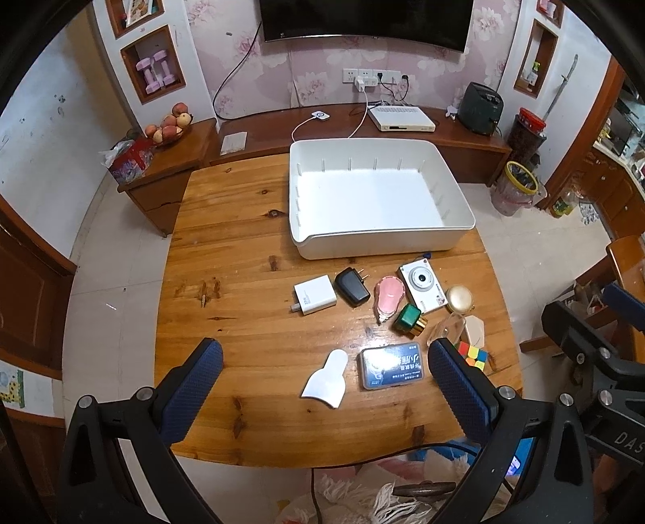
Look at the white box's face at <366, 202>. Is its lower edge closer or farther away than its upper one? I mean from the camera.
closer

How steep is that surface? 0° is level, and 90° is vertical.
1 degree

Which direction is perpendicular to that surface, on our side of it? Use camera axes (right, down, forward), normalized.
[-0.02, -0.47, -0.88]

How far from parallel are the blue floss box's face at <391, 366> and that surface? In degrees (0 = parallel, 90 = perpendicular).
1 degree

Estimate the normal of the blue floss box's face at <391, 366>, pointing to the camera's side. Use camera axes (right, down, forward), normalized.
[-0.03, -0.46, -0.89]

